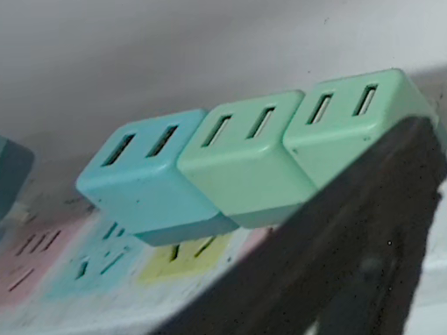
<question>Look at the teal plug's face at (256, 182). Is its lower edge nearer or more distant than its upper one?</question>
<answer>More distant.</answer>
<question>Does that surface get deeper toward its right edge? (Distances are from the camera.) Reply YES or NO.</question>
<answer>NO</answer>
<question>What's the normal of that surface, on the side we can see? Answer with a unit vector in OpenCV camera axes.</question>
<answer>x=-0.42, y=0.79, z=-0.44</answer>
